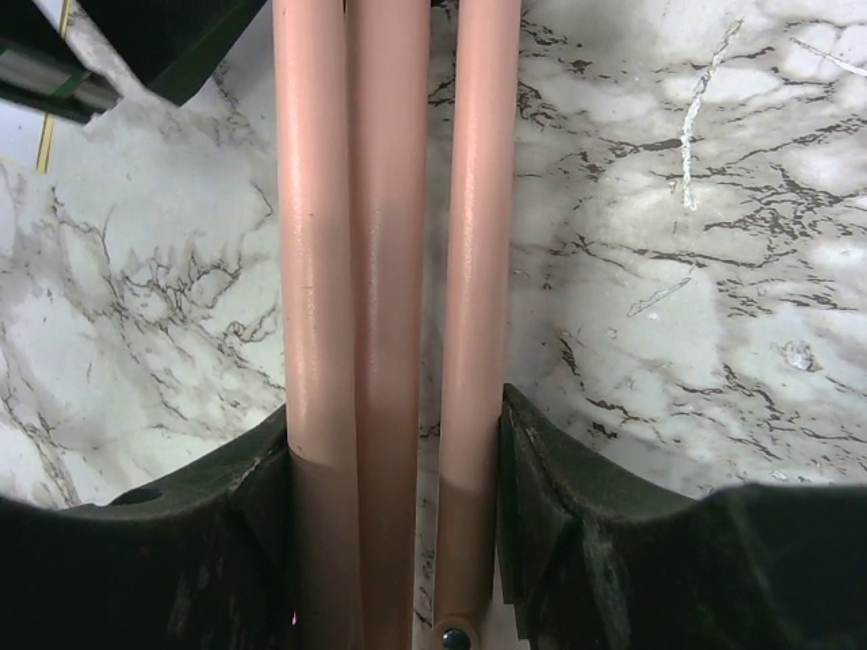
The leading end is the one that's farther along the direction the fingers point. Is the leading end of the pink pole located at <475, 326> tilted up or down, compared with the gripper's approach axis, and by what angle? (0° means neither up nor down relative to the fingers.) 45° up.
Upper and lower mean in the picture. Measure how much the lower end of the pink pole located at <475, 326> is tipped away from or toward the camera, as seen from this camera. 6° away from the camera.
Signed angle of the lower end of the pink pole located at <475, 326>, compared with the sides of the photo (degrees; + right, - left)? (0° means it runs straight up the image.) -3
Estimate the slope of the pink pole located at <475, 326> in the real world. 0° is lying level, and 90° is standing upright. 3°.
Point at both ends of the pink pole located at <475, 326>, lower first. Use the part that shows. <458, 648> and <490, 0>
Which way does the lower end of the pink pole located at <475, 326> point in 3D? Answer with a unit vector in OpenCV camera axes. (-0.04, 1.00, 0.08)
